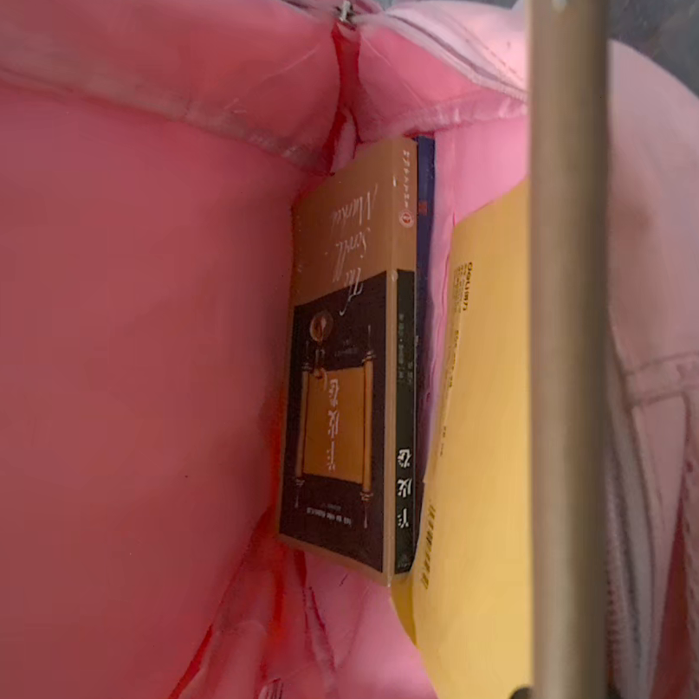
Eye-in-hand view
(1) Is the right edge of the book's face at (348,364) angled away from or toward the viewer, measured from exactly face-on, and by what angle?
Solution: Toward by 64 degrees.
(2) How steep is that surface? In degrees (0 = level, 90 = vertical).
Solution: 5 degrees.
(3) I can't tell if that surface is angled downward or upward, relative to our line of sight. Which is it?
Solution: Up.
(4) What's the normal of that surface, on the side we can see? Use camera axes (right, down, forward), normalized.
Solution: [-0.90, -0.09, -0.43]
